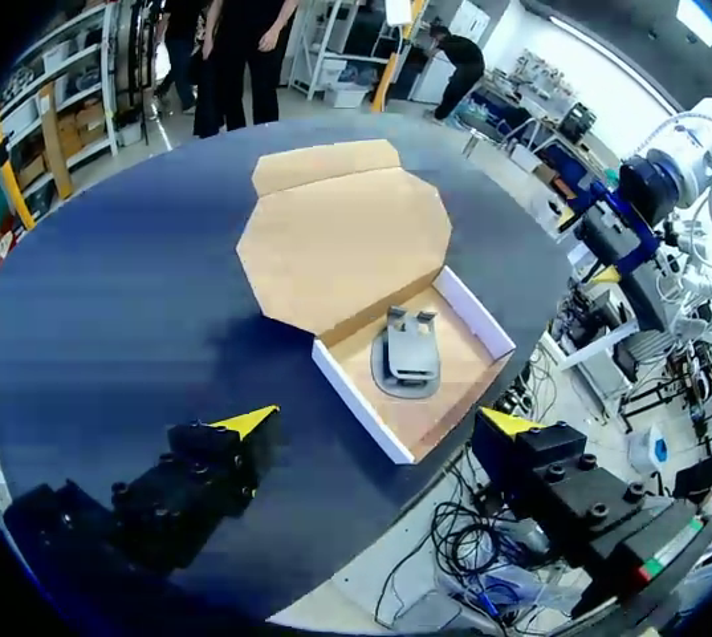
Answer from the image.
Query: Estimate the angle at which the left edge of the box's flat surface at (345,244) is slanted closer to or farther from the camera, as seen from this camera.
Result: Closer to the camera by 29 degrees
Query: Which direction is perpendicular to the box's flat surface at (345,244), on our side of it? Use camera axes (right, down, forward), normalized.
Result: [0.49, -0.07, -0.87]
